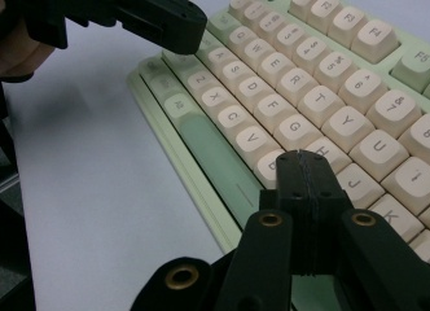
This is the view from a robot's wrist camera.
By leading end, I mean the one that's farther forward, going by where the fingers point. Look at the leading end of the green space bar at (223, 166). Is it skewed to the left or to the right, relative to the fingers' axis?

Left

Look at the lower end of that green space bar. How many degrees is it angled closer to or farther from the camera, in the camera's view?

Closer by 39°

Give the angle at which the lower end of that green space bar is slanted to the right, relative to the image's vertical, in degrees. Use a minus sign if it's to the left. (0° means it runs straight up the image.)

34

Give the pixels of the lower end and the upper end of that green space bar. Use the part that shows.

(257, 217) and (188, 115)

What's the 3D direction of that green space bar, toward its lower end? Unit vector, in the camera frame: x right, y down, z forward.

[0.42, 0.64, -0.64]

